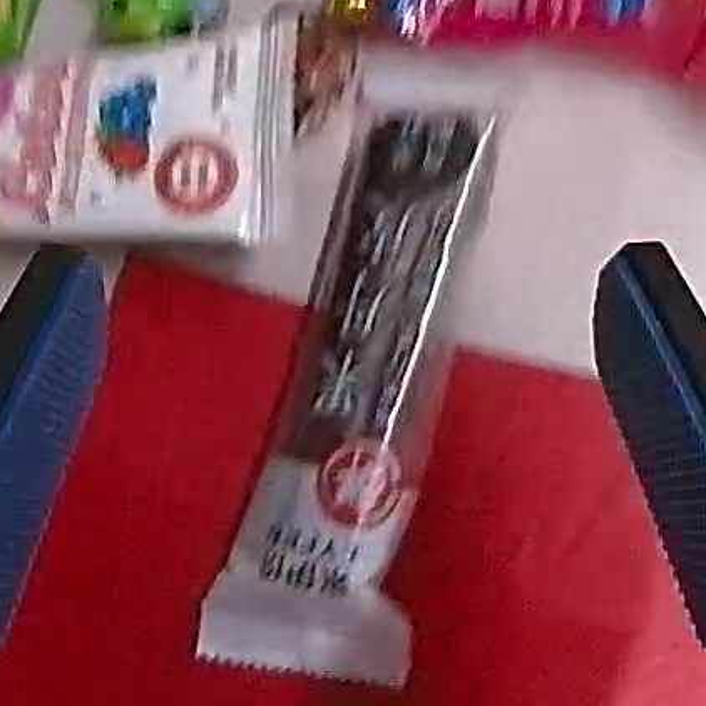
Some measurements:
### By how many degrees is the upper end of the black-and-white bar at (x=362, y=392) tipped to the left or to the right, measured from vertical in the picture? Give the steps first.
Ends: upper (x=442, y=97); lower (x=276, y=682)
Result: 16 degrees to the right

